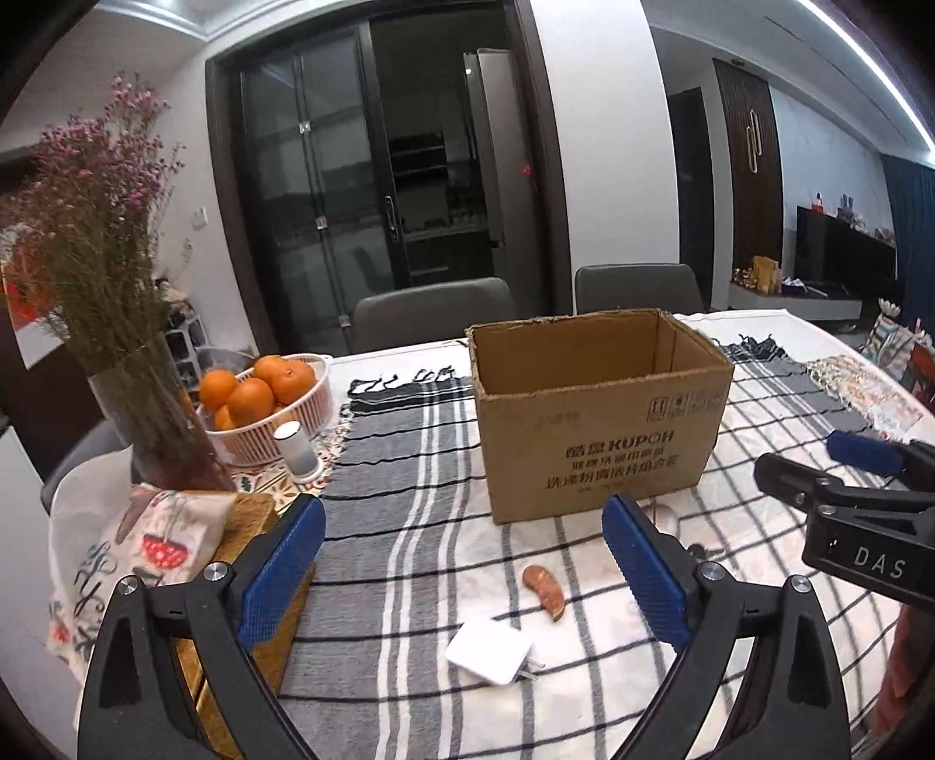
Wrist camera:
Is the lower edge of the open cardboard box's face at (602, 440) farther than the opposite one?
yes
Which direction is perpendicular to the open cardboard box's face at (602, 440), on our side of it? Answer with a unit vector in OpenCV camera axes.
[0.03, 0.50, -0.87]
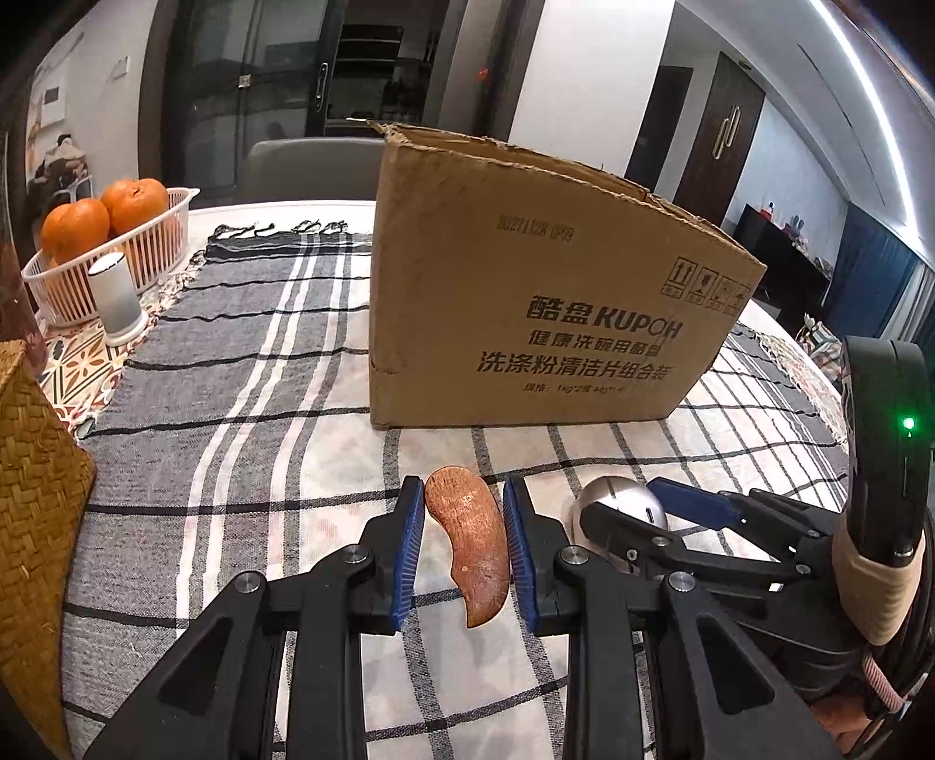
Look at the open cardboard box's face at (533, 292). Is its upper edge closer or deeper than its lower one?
closer
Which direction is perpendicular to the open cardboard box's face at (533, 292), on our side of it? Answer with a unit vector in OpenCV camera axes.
[0.18, 0.70, -0.69]
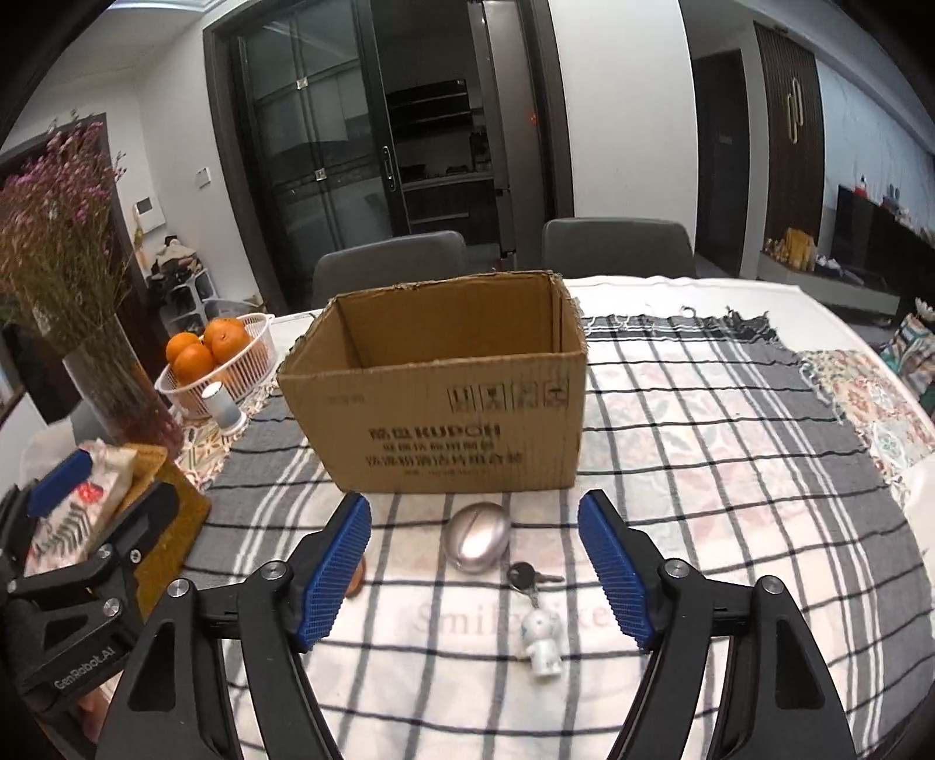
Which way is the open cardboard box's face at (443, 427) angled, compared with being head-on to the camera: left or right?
left
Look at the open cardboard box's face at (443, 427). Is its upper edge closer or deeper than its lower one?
closer
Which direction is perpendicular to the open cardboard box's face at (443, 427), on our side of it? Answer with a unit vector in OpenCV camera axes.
[-0.08, 0.62, -0.78]
